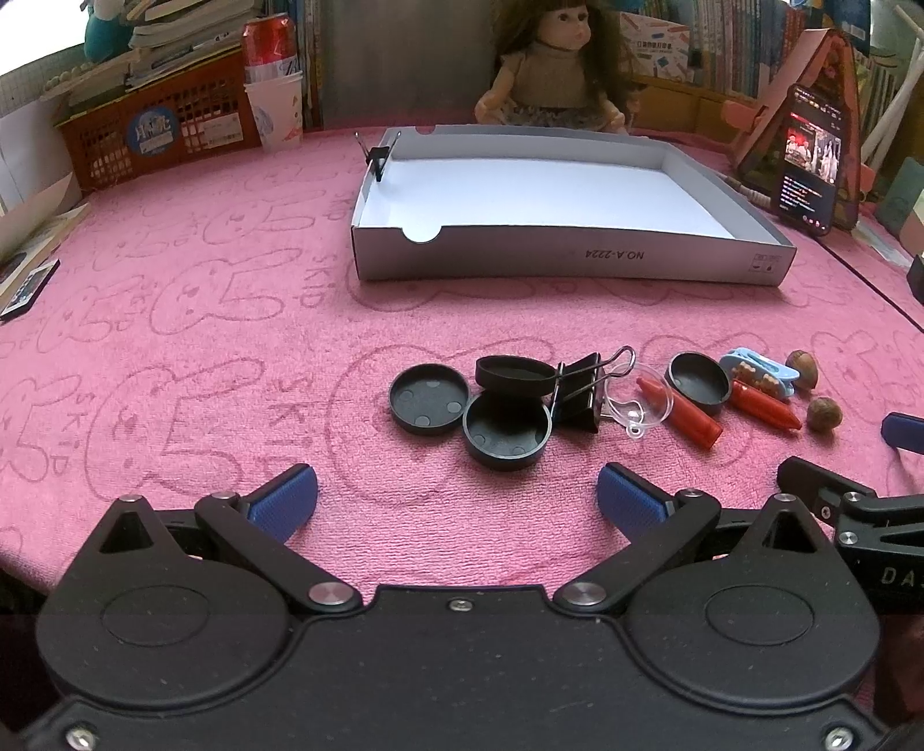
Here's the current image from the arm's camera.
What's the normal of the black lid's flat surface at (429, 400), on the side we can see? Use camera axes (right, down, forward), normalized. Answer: [-0.01, -0.63, -0.78]
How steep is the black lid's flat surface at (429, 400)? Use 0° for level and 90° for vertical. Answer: 4°
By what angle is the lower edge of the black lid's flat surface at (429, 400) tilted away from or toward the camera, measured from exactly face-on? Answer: Toward by 36°
